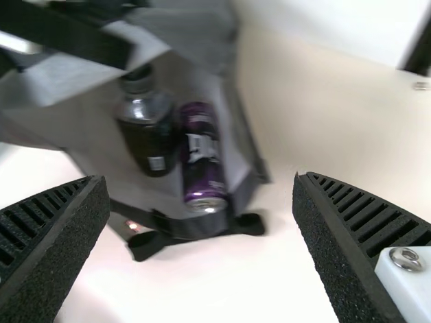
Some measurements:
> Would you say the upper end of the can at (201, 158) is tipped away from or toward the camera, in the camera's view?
away
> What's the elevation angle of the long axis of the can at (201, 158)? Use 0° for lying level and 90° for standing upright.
3°
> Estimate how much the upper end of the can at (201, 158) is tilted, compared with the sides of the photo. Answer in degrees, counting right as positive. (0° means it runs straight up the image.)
-3
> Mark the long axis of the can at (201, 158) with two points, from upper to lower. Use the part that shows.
(198, 102) and (204, 213)
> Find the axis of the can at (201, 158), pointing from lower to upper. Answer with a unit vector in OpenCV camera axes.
[-0.07, -0.87, 0.49]
